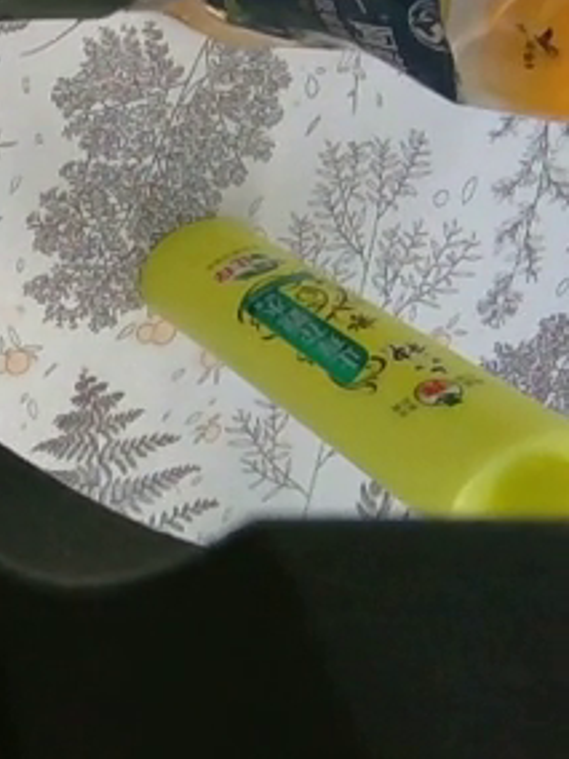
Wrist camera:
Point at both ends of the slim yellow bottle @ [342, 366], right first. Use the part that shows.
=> [560, 521] and [164, 238]
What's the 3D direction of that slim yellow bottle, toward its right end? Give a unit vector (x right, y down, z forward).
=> (0.49, 0.44, -0.75)
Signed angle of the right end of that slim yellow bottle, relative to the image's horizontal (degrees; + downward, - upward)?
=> 36
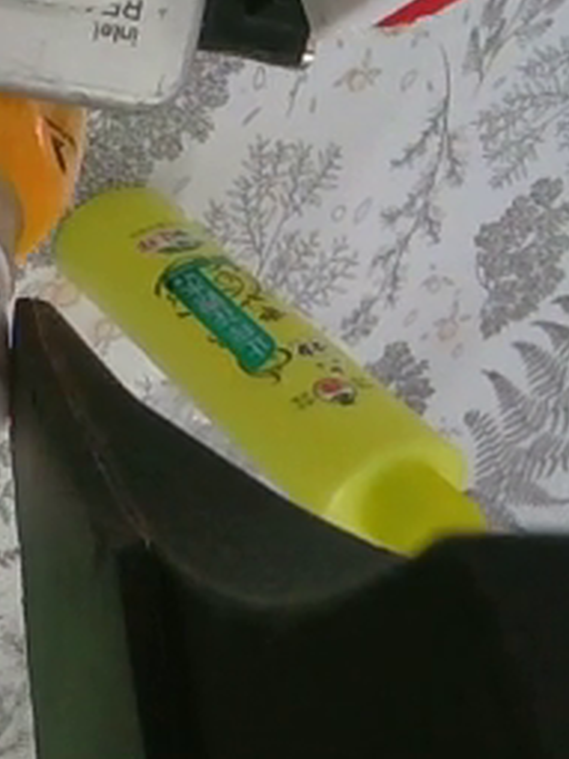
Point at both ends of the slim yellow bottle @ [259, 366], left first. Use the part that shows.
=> [81, 203] and [459, 550]
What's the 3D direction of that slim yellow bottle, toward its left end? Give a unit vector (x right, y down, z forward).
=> (-0.55, -0.51, 0.66)
